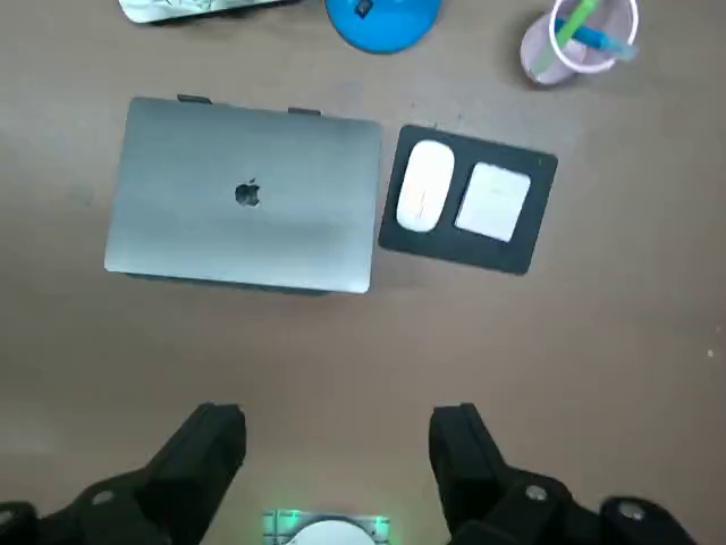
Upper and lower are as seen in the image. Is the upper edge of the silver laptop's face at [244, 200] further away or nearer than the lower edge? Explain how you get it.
Normal (right, down, forward): x=0.04, y=-0.12, z=-0.99
Result: Further away.
